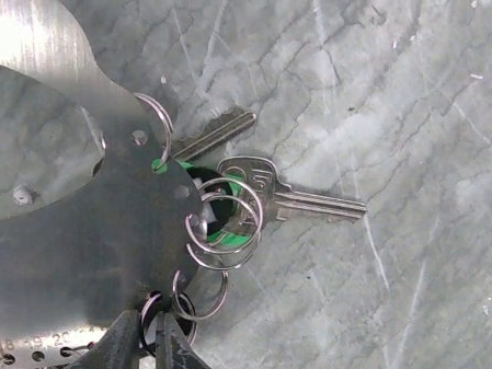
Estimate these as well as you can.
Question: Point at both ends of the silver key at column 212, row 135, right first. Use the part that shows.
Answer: column 254, row 111 and column 172, row 158

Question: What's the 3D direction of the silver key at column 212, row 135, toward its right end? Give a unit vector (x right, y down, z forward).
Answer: (0.86, -0.49, 0.16)

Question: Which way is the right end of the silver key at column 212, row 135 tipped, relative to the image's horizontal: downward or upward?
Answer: upward

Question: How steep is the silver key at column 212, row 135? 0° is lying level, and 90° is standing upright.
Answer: 1°

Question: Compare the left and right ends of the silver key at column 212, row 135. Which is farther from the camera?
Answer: the right end

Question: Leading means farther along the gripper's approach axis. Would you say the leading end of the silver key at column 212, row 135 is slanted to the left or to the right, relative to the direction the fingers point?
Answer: to the right

